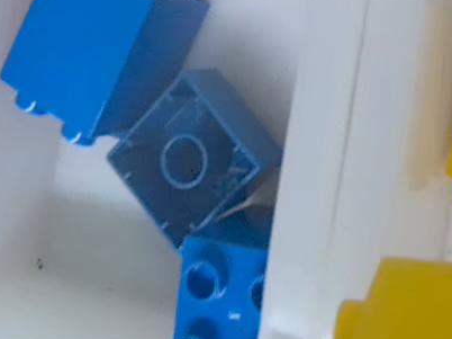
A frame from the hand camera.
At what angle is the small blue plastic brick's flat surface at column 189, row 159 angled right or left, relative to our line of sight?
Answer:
left by 21°
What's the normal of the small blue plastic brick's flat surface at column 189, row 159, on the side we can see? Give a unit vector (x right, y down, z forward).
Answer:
[-0.31, 0.14, -0.94]
